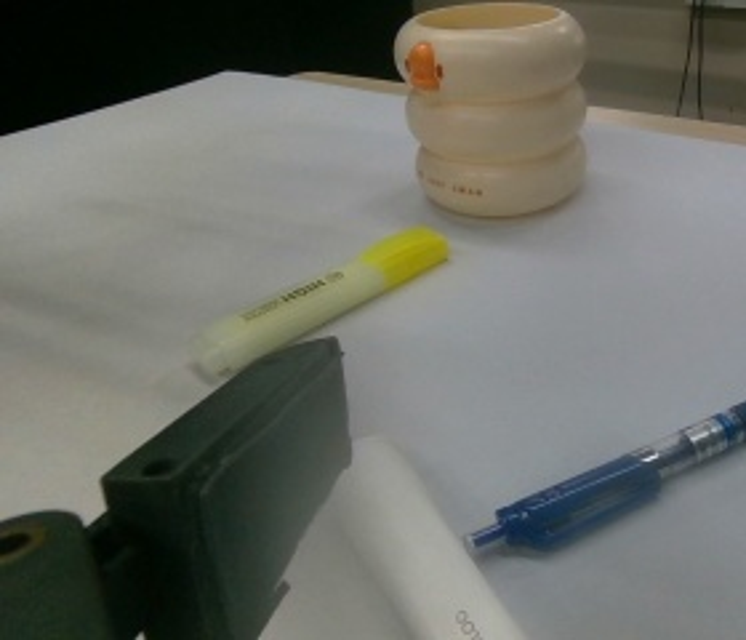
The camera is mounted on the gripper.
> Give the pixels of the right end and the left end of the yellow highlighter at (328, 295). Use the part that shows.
(444, 237) and (197, 362)
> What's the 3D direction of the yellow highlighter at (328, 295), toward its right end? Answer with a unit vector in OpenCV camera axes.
[0.79, -0.47, 0.39]
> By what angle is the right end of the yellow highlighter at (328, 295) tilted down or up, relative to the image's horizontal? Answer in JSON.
{"direction": "up", "degrees": 27}
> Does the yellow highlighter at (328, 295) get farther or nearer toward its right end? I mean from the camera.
Farther.
